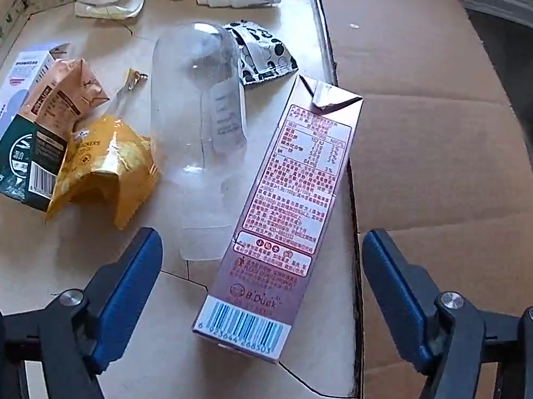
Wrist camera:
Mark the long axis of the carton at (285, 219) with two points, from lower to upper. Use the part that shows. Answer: (233, 349) and (331, 85)
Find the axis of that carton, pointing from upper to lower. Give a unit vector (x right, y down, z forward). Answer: [-0.35, 0.88, -0.33]
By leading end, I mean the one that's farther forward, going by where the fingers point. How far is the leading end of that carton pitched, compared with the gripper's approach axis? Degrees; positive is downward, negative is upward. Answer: -46
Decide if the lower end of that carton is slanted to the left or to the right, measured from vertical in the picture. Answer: Left.
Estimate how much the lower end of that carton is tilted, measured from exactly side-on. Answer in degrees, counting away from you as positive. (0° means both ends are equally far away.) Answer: -21
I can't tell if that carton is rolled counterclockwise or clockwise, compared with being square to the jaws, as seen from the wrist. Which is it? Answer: CW.
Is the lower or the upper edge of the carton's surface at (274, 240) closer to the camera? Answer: Lower.
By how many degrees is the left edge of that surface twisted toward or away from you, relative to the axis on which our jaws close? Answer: Toward by 4 degrees.
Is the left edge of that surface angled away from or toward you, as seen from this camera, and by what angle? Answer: Toward by 8 degrees.
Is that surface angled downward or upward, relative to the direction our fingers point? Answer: Up.
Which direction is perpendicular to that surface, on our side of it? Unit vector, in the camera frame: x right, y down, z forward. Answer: [0.11, -0.30, -0.95]
